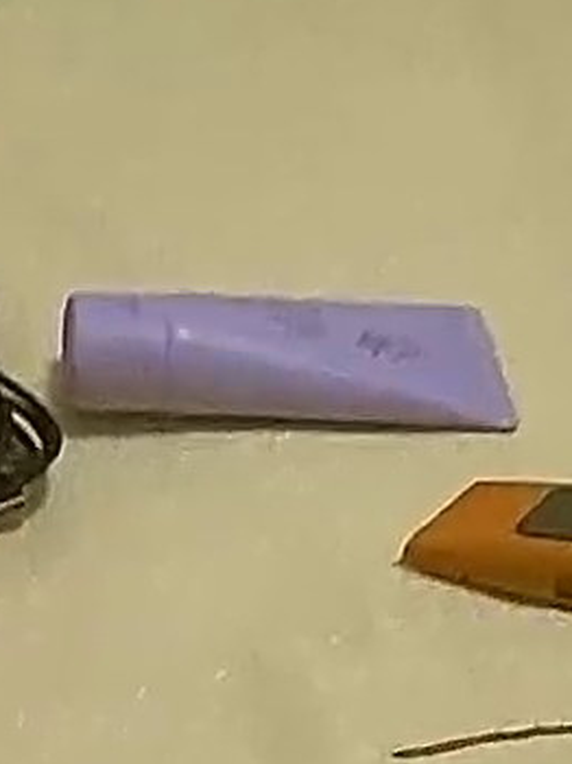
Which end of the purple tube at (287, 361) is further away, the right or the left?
Right

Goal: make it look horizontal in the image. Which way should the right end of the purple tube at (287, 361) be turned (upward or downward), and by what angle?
Turn it 3° up

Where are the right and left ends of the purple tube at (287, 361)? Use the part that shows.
(517, 375) and (57, 350)

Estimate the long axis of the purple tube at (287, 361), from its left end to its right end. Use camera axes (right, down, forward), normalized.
[0.96, 0.05, 0.28]

